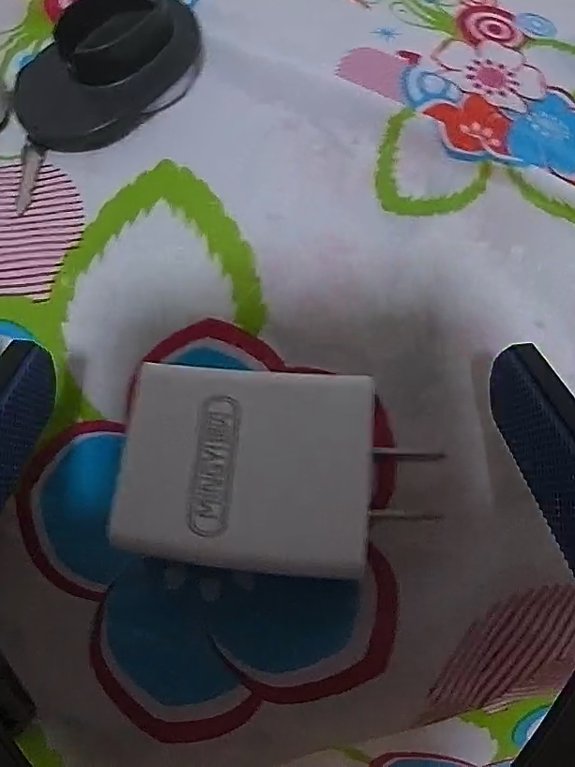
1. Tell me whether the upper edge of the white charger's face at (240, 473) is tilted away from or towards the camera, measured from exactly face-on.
Away.
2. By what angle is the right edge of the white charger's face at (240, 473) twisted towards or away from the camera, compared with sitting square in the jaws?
4° towards.
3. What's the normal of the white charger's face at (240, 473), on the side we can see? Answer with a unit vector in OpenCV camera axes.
x=-0.04, y=-0.37, z=-0.93
